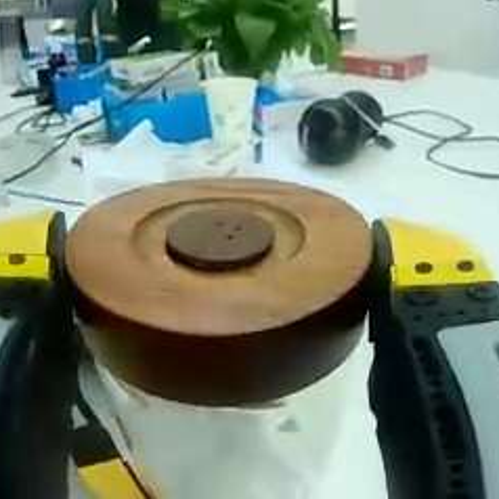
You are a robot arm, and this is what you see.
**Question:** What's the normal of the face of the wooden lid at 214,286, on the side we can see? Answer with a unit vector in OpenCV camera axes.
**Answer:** (0.00, -0.78, -0.63)

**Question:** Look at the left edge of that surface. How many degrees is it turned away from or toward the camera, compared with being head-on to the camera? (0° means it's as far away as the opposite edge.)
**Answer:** 2° away.

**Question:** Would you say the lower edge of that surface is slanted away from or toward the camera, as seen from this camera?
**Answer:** Toward.

